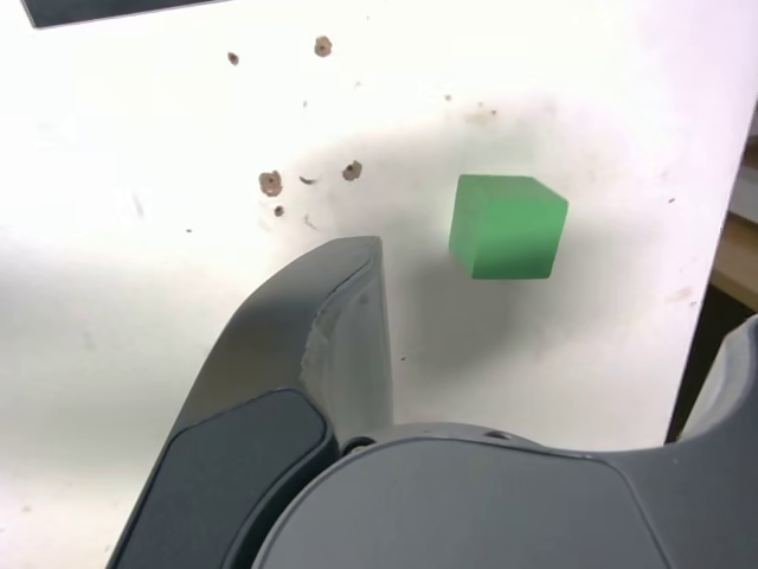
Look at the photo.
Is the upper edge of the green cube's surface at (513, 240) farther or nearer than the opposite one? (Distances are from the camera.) Nearer
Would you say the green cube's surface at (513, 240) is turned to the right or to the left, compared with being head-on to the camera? Right
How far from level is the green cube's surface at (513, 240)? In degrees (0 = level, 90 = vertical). 1 degree
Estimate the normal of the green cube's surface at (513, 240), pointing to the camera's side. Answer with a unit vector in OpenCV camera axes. x=0.12, y=0.48, z=-0.87
